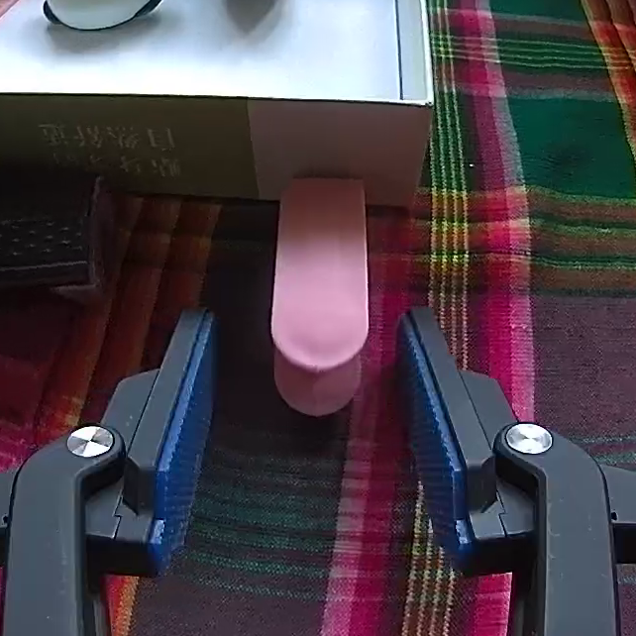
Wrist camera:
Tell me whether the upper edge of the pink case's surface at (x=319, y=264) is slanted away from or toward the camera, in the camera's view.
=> away from the camera
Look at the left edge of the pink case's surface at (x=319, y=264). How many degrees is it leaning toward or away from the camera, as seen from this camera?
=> 3 degrees toward the camera
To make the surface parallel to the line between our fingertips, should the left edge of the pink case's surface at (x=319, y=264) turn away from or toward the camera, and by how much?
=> turn it 1 degree away from the camera
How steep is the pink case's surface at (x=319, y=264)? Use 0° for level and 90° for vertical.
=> 11 degrees
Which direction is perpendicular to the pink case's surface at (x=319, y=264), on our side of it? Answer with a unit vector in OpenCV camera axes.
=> (0.04, -0.56, -0.82)
